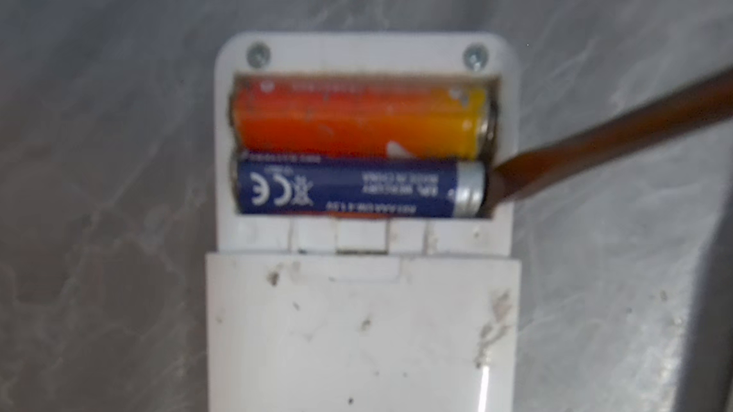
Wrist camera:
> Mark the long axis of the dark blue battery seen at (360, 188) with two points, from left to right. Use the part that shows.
(235, 185) and (484, 190)
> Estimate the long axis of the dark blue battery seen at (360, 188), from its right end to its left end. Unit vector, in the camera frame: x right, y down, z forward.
[-1.00, -0.02, 0.02]
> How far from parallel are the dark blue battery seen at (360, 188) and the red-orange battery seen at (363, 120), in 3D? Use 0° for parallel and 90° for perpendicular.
2 deg
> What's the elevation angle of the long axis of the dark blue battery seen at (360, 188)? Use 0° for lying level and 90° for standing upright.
4 deg
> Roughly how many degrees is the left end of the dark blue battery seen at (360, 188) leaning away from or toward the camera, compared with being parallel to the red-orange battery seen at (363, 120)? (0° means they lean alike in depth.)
0 deg
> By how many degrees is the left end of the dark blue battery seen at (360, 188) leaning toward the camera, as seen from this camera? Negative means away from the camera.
-2
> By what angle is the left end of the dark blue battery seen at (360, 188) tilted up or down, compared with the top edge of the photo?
1 deg up
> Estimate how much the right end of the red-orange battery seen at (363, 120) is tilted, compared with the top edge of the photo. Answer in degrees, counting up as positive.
-4
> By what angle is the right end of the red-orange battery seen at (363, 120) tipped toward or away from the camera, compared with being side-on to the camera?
3 deg toward
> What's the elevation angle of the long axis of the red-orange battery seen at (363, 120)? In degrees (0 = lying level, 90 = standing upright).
4 deg
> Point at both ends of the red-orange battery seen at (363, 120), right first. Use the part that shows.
(494, 128) and (230, 111)
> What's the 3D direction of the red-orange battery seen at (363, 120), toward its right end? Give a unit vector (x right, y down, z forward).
[1.00, 0.06, -0.03]
